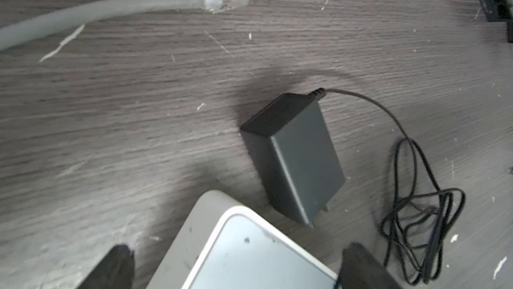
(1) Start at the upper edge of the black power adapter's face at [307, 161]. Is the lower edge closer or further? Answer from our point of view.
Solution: further
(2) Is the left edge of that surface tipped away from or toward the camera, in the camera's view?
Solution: toward the camera
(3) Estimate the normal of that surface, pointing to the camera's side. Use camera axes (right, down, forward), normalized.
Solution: [0.58, 0.18, -0.80]
